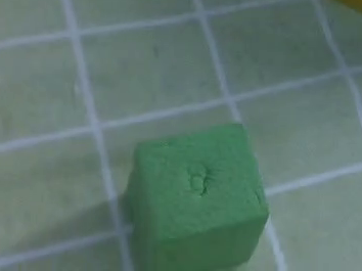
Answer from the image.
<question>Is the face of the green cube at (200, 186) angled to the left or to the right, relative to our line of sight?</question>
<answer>to the right</answer>
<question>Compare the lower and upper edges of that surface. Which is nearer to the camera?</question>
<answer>the lower edge</answer>
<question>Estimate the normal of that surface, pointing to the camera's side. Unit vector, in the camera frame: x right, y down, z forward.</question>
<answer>x=0.12, y=-0.46, z=-0.88</answer>
